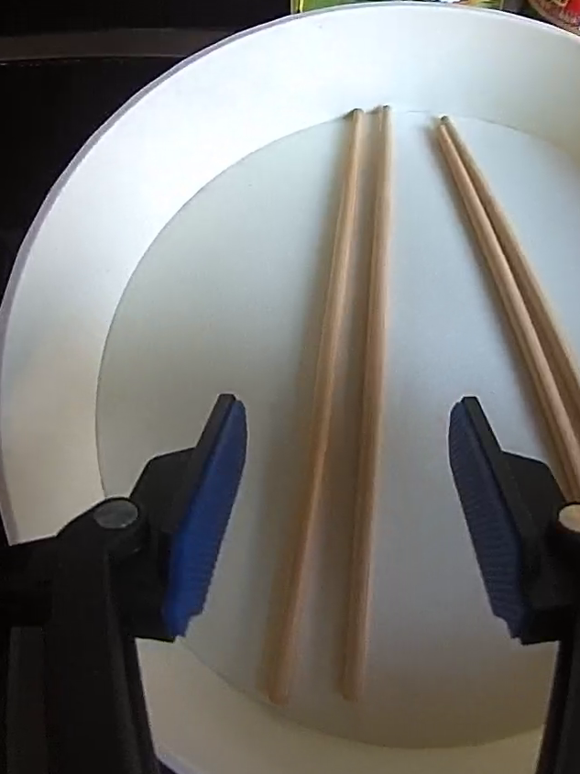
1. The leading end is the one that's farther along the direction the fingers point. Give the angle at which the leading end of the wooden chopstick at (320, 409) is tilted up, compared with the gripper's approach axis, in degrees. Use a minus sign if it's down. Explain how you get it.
Ends: upper (362, 110); lower (281, 704)
Axis, lower to upper (right, down, forward): (0.15, -0.95, 0.26)
Fingers: (0.08, -0.46, 0.88)
Result: 47
